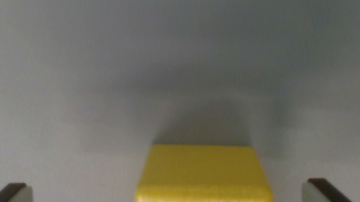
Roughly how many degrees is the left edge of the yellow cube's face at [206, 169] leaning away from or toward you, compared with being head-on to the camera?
toward me by 3°

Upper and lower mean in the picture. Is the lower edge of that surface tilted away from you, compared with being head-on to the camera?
no

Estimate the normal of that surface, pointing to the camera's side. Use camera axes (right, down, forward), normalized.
(0.00, -0.98, -0.22)

